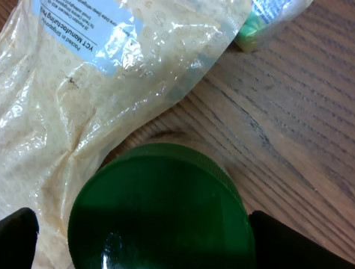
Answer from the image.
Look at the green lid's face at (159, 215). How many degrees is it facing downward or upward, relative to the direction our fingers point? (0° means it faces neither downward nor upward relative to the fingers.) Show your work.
Normal (right, down, forward): x=-0.05, y=0.06, z=-1.00
Fingers: x=-0.11, y=-0.42, z=0.90
Result: 21 deg up
